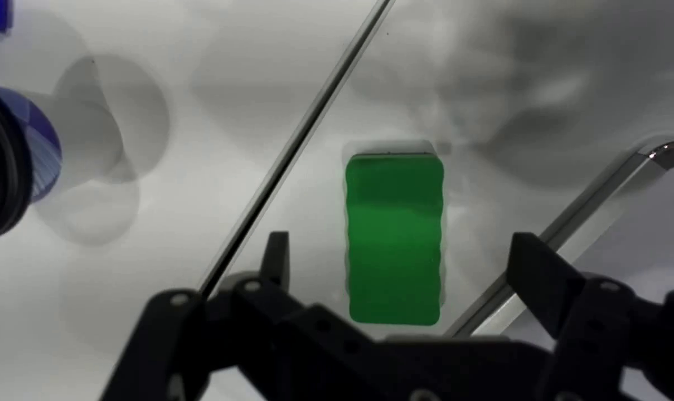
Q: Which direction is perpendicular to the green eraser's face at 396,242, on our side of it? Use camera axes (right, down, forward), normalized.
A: [-0.12, 0.25, -0.96]
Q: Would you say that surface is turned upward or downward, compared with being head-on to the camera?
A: down
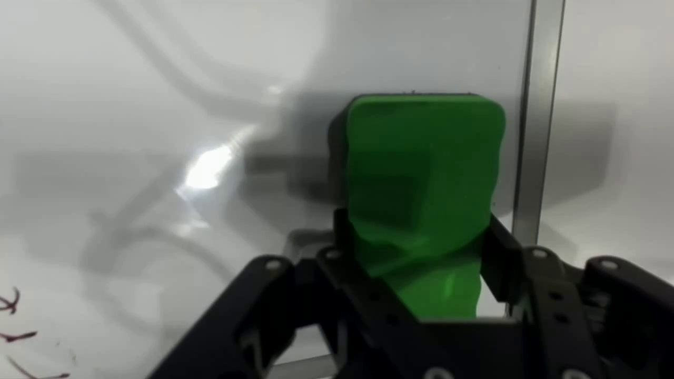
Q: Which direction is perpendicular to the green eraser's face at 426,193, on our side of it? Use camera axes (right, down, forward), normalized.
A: [0.01, 0.34, -0.94]
